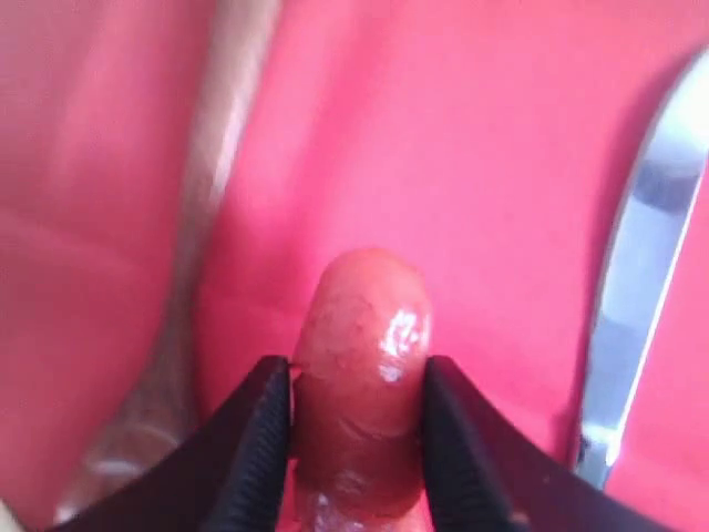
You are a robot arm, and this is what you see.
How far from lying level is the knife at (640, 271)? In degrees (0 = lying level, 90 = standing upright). 1°
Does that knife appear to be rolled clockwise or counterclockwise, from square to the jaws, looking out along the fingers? CW
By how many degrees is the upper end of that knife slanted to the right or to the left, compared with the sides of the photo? Right by 15°
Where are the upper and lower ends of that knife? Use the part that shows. (700, 49) and (583, 482)
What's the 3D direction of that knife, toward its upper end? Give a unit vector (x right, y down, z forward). [0.20, -0.97, -0.15]
